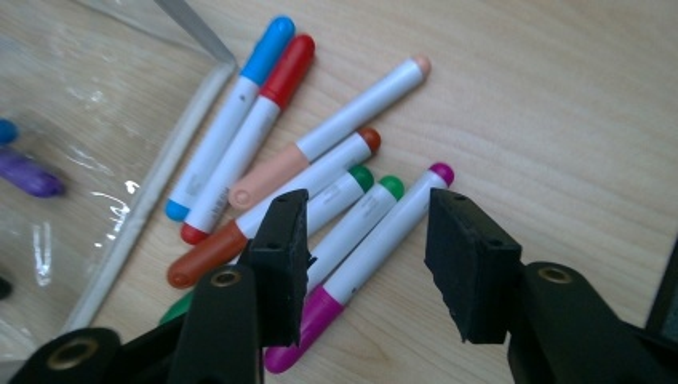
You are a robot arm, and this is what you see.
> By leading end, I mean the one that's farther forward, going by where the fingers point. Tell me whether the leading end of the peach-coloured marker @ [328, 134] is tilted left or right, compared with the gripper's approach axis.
right
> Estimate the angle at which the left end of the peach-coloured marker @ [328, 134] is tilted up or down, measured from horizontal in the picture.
36 degrees down
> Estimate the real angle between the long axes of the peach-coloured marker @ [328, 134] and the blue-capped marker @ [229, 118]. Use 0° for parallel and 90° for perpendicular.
26 degrees
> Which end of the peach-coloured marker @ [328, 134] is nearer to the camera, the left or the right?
left
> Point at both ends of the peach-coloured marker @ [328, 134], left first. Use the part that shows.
[231, 204] and [429, 62]
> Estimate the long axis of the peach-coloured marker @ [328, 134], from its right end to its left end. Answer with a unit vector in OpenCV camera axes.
(-0.80, 0.59, -0.09)
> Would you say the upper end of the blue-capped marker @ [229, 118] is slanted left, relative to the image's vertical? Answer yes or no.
no
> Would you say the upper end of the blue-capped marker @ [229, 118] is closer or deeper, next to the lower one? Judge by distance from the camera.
deeper
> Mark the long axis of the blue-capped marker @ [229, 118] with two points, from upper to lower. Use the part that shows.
[288, 18] and [170, 218]
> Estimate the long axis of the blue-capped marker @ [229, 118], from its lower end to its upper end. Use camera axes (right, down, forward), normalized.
(0.46, -0.88, 0.13)
